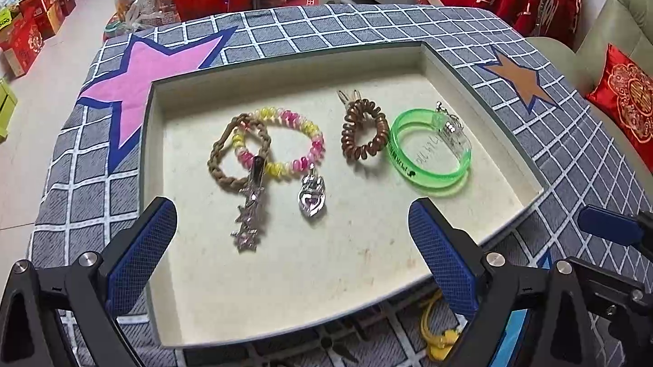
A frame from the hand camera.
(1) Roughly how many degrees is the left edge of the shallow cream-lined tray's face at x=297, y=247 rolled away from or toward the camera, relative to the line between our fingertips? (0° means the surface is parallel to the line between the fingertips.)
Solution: 0 deg
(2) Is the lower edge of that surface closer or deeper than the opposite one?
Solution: closer
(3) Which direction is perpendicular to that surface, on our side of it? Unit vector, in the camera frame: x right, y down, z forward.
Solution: [0.12, -0.50, -0.86]
